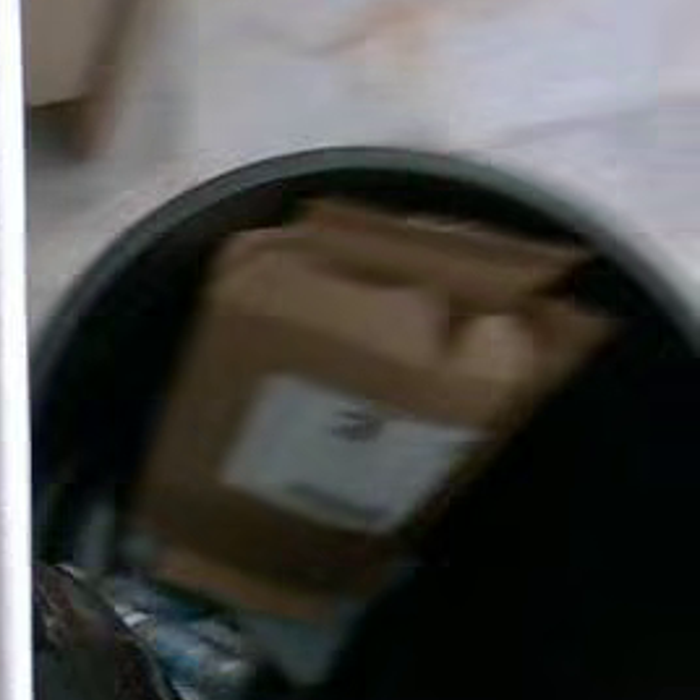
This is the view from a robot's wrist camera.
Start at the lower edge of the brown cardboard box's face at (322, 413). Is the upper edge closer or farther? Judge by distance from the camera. Closer.
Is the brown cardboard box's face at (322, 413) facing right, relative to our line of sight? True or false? False.
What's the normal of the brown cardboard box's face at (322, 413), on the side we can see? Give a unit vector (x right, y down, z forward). x=-0.19, y=0.70, z=-0.69
